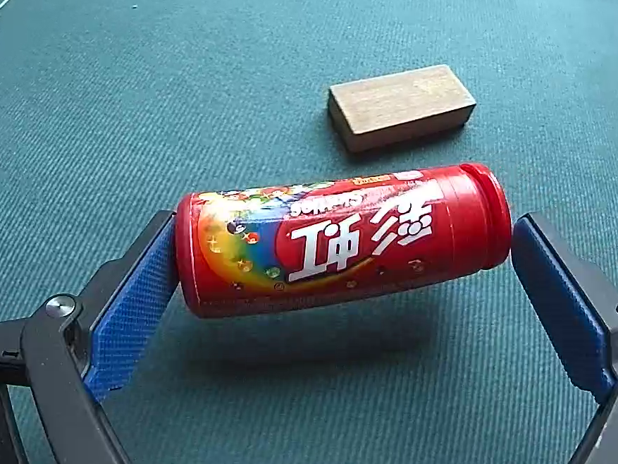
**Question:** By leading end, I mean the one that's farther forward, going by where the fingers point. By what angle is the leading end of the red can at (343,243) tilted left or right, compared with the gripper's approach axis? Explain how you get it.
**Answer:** Ends: right (507,205); left (177,266)
Axis, left to right (right, down, forward): [0.98, -0.17, 0.11]
Fingers: [0.07, -0.55, 0.83]
Result: Right by 75 degrees.

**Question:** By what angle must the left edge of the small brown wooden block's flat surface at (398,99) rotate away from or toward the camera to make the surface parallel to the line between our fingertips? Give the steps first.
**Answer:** Normal (right, down, forward): [0.07, -0.42, -0.90]
Line between the fingertips: [1.00, 0.02, -0.08]
Result: Turn it away from the camera by 7 degrees.

